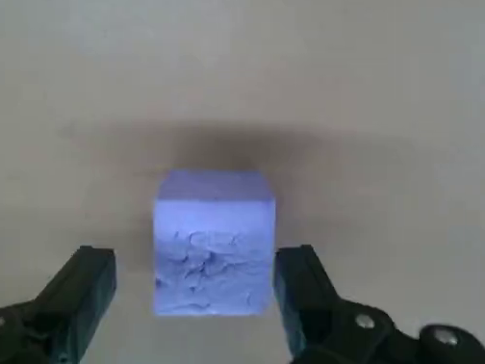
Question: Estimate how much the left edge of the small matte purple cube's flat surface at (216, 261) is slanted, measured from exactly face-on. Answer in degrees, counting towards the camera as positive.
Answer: 2

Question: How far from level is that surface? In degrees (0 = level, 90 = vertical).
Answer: 2°

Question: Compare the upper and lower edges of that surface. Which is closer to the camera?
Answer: upper

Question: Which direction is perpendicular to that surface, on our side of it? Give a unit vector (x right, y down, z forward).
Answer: [0.10, 0.25, -0.96]

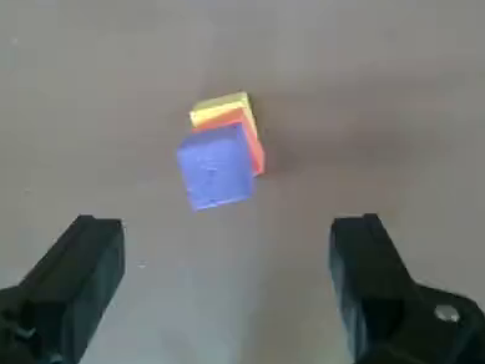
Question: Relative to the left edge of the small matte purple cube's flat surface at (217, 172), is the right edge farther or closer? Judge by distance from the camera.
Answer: closer

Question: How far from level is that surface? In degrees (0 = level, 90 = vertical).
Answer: 5°

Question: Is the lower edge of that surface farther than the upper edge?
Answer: yep

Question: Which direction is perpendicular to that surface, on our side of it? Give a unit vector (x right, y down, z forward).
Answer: [-0.14, 0.33, -0.93]

